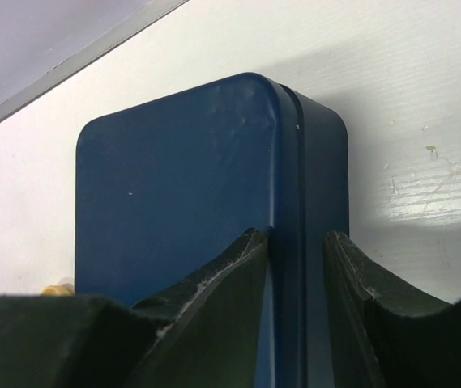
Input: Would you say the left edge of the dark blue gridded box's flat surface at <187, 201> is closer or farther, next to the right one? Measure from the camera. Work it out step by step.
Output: Normal (right, down, forward): x=-0.68, y=-0.04, z=-0.73
Result: Farther.
